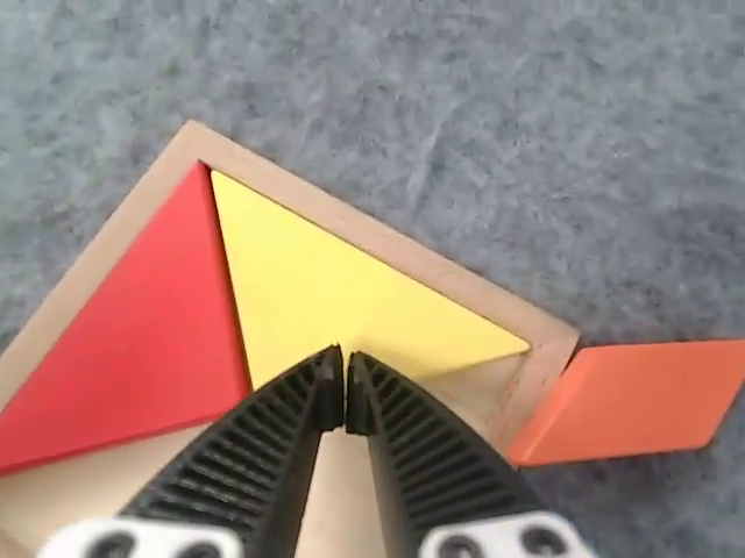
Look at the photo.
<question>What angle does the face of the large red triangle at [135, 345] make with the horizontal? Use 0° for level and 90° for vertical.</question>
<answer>1°.</answer>
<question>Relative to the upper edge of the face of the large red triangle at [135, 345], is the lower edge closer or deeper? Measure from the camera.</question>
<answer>Closer.</answer>
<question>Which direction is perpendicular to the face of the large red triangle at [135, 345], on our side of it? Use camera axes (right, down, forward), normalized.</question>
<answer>(-0.01, -0.28, -0.96)</answer>
